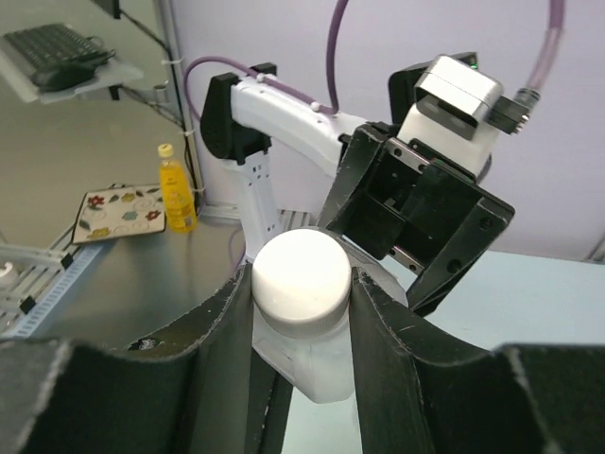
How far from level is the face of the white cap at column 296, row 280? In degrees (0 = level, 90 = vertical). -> 15 degrees
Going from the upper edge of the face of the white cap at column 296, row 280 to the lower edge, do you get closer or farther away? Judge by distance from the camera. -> Closer
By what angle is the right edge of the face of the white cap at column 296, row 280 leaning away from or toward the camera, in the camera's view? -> 7 degrees toward the camera
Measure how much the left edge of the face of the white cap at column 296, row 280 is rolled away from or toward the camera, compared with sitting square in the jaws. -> 4 degrees away from the camera
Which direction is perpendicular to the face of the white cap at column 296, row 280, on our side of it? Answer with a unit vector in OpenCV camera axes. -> [-0.09, -0.60, -0.79]
